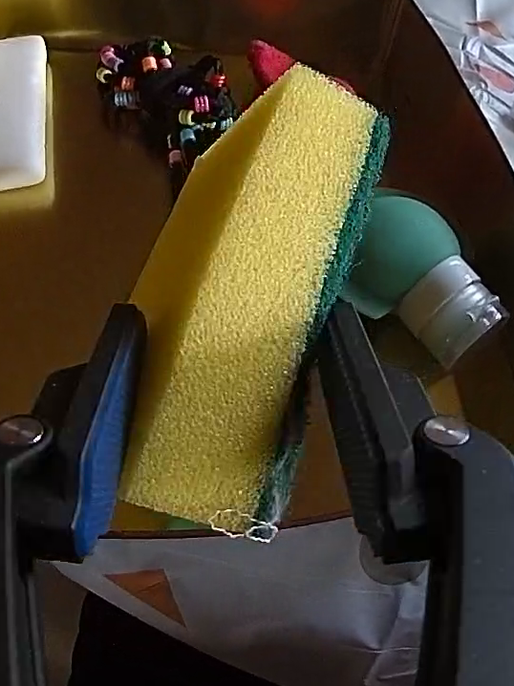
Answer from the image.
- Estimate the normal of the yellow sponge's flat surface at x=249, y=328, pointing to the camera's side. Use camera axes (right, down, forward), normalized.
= (0.38, -0.13, -0.92)
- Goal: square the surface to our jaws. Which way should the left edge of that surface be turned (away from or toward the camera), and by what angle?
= turn it 19° away from the camera
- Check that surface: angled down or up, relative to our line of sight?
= up
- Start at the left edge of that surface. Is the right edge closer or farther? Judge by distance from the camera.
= farther
